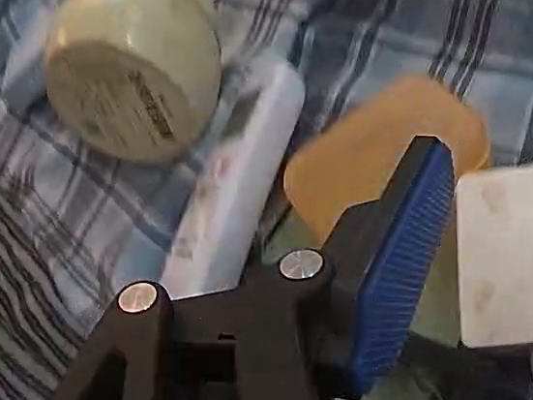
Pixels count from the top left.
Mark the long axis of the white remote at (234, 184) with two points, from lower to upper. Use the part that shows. (189, 308) and (288, 63)
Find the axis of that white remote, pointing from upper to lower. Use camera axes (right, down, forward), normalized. [-0.38, 0.89, -0.26]
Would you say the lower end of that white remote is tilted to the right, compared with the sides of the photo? No.
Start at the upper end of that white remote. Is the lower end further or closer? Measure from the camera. Closer.
